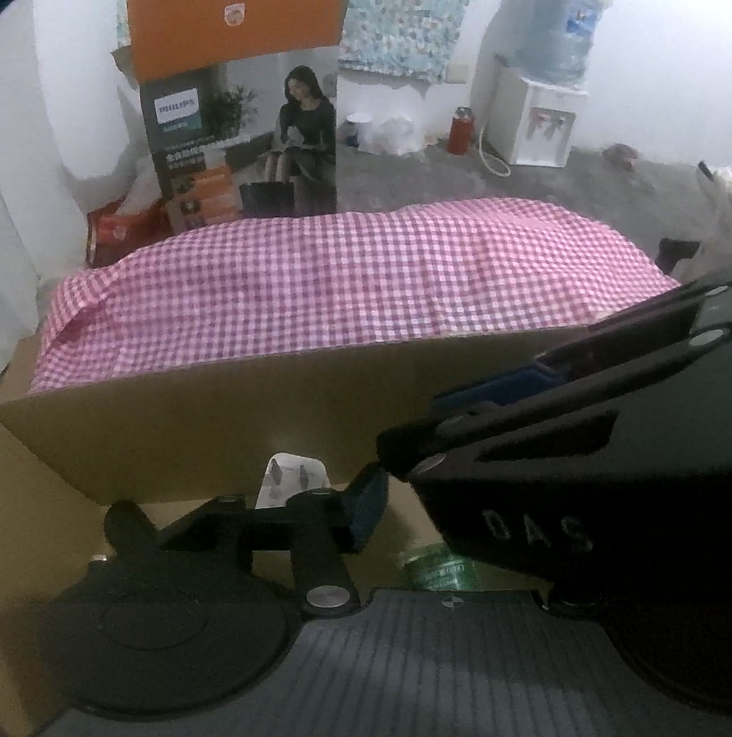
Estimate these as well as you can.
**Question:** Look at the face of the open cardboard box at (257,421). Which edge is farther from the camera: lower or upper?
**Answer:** the lower edge

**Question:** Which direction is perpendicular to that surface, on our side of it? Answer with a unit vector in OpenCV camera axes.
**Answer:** [0.13, 0.77, -0.62]

